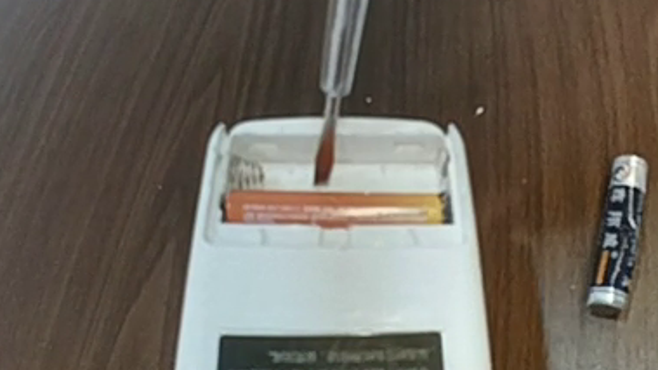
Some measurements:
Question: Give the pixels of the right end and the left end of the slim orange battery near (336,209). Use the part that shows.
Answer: (448,211) and (224,204)

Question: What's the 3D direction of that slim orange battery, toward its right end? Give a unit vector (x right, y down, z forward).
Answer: [1.00, 0.03, -0.02]

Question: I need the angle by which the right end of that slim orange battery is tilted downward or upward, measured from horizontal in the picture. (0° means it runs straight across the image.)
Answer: 2 degrees down

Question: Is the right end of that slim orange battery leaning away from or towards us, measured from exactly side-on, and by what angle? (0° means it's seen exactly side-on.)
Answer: 0 degrees

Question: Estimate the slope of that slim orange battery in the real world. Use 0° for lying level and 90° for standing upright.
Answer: 26 degrees

